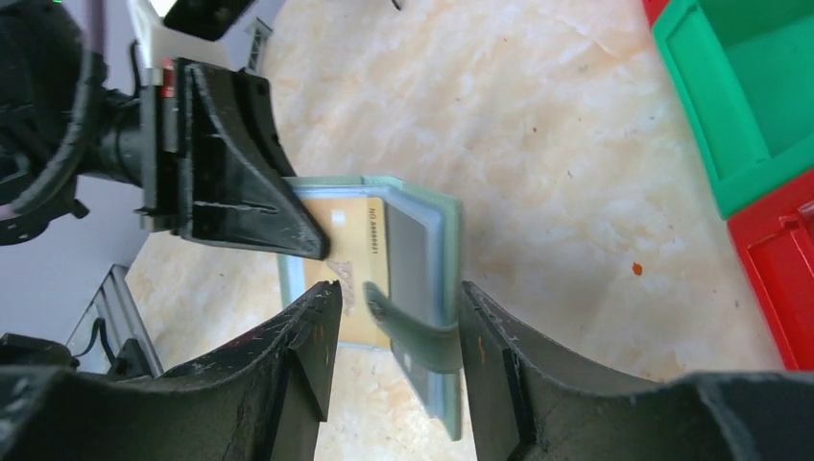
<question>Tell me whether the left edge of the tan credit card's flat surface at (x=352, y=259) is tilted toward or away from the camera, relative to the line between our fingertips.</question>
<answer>away</answer>
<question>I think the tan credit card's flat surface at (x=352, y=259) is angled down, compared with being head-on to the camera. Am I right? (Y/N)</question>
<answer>Y</answer>
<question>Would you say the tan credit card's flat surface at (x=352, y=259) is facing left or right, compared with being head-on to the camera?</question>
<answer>left</answer>
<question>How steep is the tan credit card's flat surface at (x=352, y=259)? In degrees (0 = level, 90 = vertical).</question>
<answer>38°</answer>
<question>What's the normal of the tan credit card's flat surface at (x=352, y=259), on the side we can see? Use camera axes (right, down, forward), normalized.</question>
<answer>[-0.28, 0.19, -0.94]</answer>
